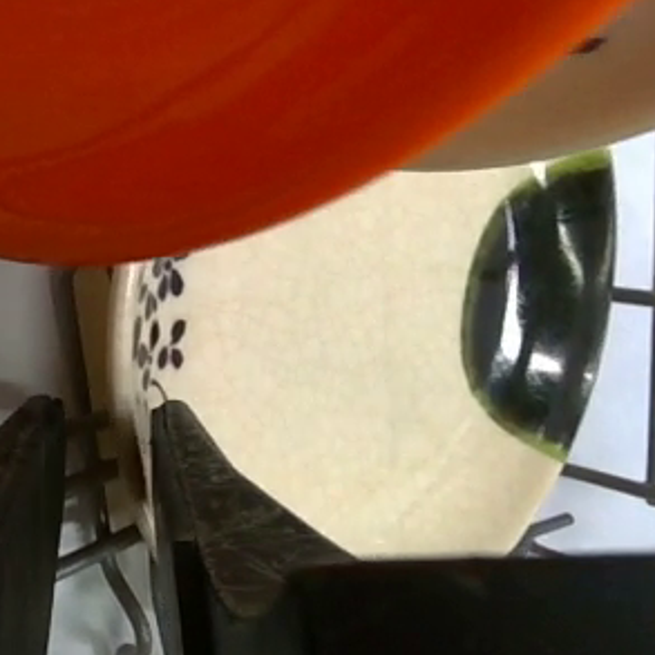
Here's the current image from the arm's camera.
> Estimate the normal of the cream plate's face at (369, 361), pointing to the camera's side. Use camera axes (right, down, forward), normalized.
[0.67, 0.14, -0.73]
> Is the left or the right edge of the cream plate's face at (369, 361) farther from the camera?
The right edge.
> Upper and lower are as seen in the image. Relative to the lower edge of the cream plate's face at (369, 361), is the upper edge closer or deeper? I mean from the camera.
Closer.
